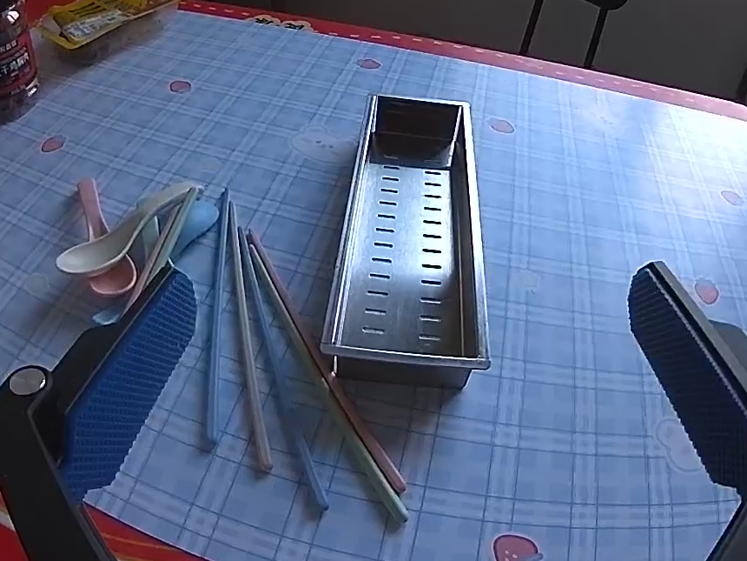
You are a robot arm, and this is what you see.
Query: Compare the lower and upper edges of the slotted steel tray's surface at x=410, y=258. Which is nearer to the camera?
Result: The lower edge
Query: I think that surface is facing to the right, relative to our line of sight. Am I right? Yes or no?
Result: Yes
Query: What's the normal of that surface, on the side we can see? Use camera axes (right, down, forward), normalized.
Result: x=0.08, y=-0.63, z=-0.78
